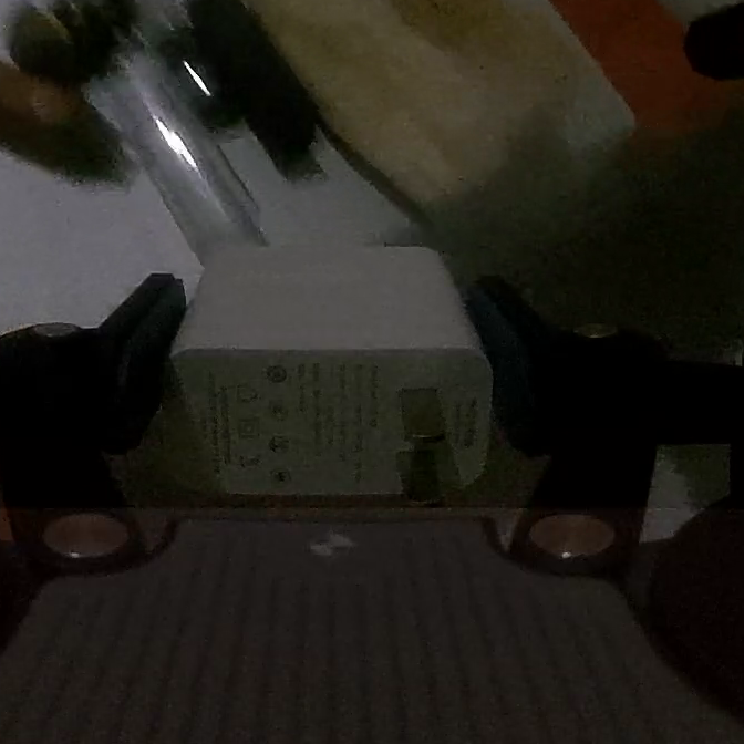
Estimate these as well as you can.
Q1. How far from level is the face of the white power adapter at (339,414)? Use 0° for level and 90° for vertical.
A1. 32°

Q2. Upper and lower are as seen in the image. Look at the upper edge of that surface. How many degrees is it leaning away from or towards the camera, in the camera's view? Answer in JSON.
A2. {"direction": "towards", "degrees": 22}

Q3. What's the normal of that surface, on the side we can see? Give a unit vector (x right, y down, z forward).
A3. x=0.01, y=0.32, z=-0.95

